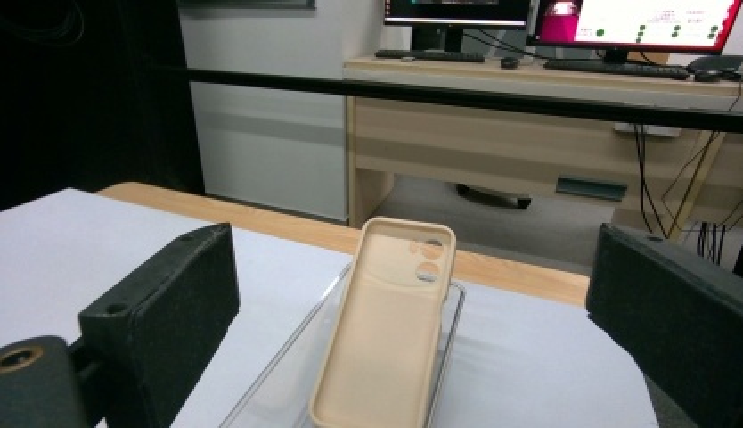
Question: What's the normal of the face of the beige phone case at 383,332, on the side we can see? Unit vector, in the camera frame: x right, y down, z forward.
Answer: x=-0.13, y=-0.53, z=-0.84

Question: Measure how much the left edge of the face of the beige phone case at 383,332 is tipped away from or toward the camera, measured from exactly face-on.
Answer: 6 deg away

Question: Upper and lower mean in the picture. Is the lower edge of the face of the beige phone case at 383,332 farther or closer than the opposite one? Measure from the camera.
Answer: Closer

